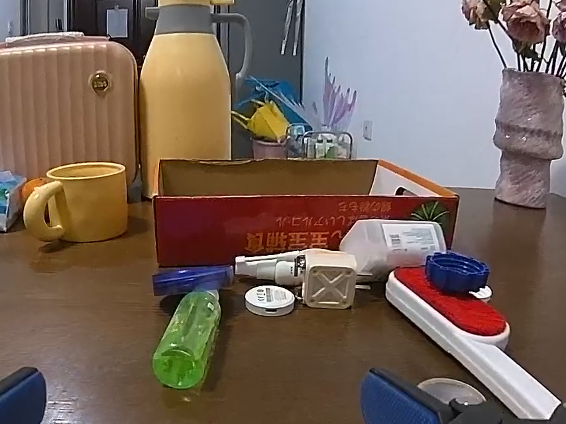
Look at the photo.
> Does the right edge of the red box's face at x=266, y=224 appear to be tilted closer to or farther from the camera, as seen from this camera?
Farther.
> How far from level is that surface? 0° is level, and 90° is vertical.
89°.
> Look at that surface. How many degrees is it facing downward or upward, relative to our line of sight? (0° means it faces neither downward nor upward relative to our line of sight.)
19° down.
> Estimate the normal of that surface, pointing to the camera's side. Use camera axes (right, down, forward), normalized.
x=0.22, y=0.30, z=-0.93
